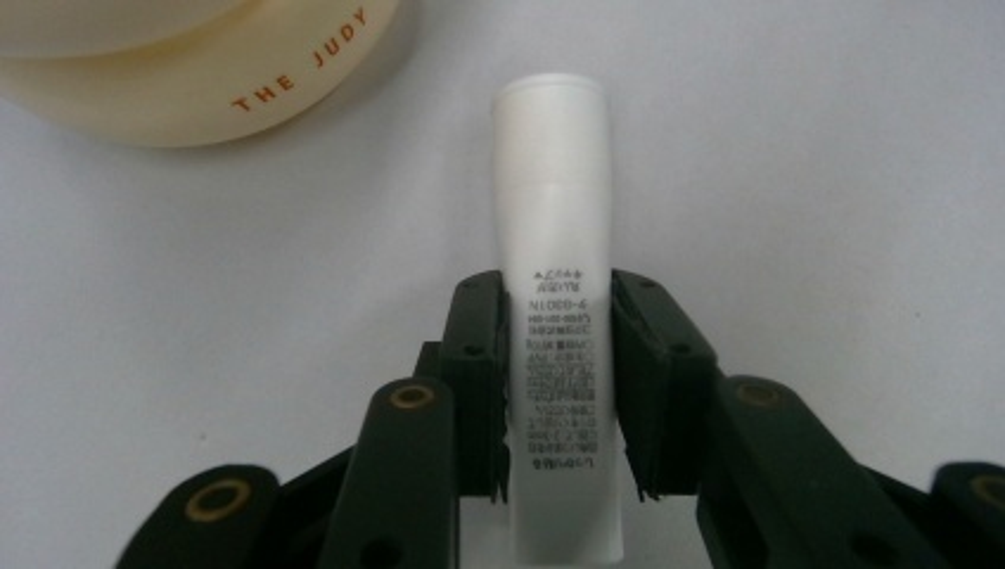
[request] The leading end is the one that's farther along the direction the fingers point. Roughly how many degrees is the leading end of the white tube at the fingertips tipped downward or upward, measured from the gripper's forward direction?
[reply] 66 degrees upward
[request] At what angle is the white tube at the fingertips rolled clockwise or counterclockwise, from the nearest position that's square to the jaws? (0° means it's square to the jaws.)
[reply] 3 degrees counterclockwise
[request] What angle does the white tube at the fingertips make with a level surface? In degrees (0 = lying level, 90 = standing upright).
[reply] 2 degrees
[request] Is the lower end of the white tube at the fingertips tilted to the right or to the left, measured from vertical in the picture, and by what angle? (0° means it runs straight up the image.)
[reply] 4 degrees to the right
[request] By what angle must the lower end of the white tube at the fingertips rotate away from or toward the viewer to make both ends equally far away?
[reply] turn it 4 degrees away from the viewer
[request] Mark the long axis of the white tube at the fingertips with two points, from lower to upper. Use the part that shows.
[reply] (573, 563) and (542, 76)
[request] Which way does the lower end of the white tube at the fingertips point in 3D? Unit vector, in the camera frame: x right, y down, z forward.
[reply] (0.05, 0.99, -0.12)
